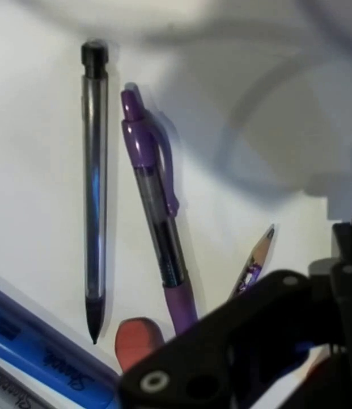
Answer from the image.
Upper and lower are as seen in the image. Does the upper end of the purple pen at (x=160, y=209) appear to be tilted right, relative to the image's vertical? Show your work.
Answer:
Ends: upper (x=133, y=82); lower (x=186, y=332)
Result: no
